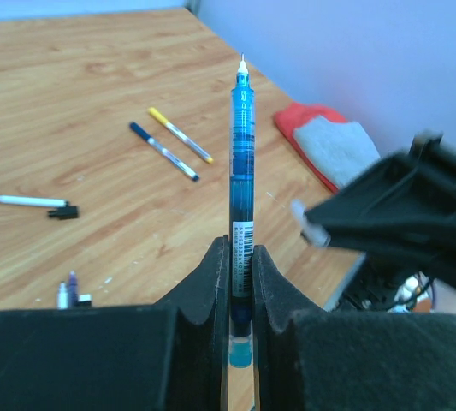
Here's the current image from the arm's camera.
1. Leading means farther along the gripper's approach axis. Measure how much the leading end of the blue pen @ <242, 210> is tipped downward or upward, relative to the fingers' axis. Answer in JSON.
{"direction": "up", "degrees": 42}
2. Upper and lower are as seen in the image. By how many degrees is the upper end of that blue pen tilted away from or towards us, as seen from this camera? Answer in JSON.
{"direction": "towards", "degrees": 3}
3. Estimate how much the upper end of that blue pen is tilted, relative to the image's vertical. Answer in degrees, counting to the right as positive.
1
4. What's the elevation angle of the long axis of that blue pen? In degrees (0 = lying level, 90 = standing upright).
37 degrees
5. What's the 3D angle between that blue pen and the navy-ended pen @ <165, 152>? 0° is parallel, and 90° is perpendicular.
52 degrees
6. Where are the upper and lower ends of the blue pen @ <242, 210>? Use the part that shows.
<243, 55> and <240, 366>
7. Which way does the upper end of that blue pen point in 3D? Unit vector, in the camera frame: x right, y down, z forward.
[0.01, -1.00, -0.03]
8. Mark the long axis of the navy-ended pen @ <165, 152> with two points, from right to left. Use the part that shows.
<198, 179> and <130, 123>
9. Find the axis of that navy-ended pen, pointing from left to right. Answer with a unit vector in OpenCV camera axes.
[0.76, 0.63, -0.15]
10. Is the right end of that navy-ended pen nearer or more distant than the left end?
nearer
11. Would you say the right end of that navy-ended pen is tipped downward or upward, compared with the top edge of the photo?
down
